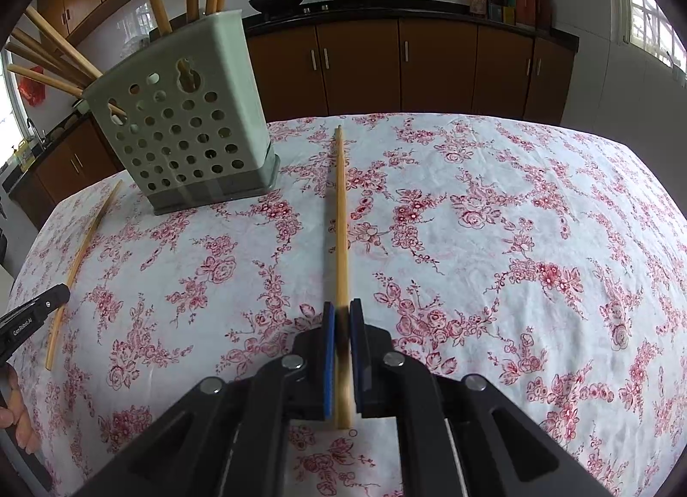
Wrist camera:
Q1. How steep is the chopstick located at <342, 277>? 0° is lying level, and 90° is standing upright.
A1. 0°

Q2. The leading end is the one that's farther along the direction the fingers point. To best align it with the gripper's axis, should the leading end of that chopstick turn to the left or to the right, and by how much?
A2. turn it 1° right

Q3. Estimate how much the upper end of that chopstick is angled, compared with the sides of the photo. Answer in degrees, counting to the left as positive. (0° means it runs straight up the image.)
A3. 1

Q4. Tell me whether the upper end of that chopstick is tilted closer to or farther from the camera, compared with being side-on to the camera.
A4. farther

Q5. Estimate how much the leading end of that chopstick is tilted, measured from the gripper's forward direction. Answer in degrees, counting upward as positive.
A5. 36

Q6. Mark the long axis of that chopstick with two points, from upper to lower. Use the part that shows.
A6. <340, 125> and <344, 428>

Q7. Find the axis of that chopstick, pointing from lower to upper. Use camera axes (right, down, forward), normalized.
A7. (-0.02, -0.78, 0.63)

